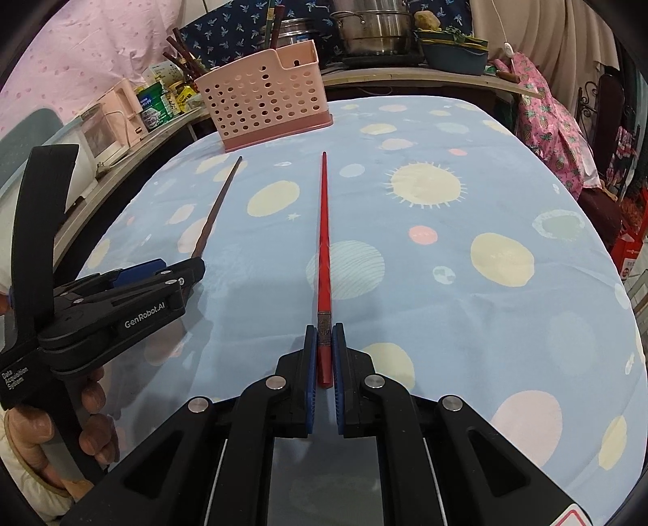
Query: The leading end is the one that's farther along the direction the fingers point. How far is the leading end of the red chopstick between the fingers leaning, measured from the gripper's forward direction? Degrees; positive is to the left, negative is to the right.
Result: 0
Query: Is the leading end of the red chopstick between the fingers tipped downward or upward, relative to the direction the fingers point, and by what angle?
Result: Upward by 35°
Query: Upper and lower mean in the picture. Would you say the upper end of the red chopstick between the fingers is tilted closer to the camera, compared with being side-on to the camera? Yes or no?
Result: No
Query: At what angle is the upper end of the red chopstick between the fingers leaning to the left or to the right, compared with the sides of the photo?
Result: 0°
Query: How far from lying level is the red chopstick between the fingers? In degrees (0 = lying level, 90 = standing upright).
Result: 1°
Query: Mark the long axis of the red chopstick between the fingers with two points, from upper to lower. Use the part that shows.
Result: [324, 152] and [324, 388]
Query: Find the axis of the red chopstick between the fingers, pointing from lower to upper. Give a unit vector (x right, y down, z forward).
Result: [0.00, -0.74, 0.67]
